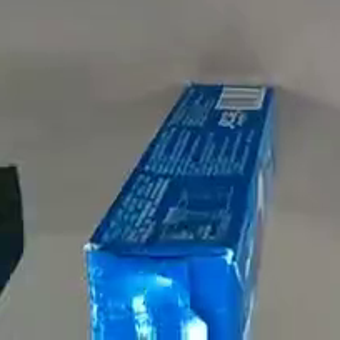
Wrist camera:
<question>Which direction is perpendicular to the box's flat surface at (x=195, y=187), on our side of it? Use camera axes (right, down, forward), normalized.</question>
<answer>x=-0.07, y=-0.90, z=-0.43</answer>
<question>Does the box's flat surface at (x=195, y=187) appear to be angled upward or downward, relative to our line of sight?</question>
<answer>Upward.</answer>
